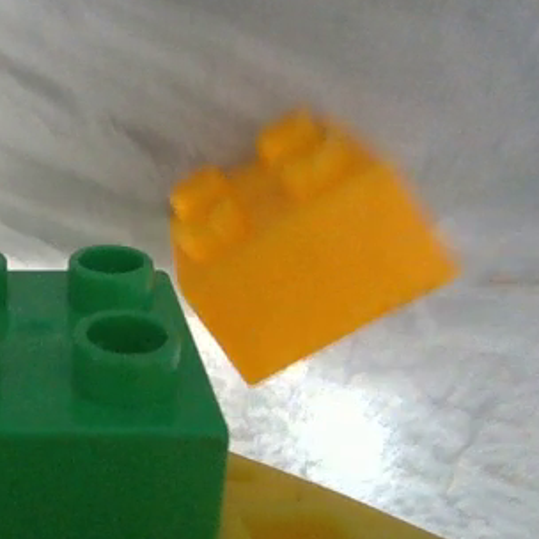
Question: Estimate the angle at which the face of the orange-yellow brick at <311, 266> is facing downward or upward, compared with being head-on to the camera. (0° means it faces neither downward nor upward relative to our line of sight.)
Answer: 19 degrees down

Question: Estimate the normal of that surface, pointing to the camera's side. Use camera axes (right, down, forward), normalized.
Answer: [0.11, 0.33, -0.94]

